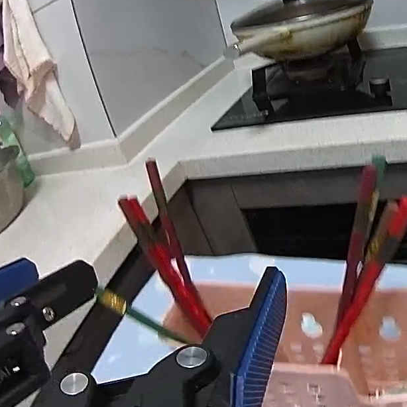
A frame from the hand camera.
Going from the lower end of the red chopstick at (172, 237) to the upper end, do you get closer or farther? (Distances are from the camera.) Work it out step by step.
Ends: upper (148, 159); lower (201, 313)
Axis, lower to upper (right, down, forward): [-0.29, -0.95, -0.11]
Result: closer
